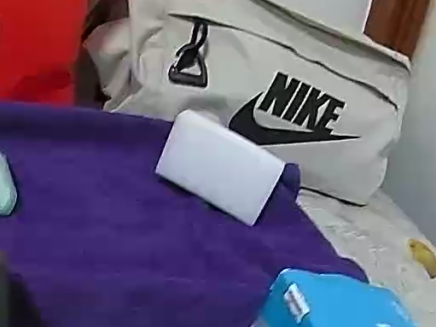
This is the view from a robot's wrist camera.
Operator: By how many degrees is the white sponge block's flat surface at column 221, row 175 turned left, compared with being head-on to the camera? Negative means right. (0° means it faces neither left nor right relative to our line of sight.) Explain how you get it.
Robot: Normal (right, down, forward): (-0.18, 0.19, -0.97)
Result: 10
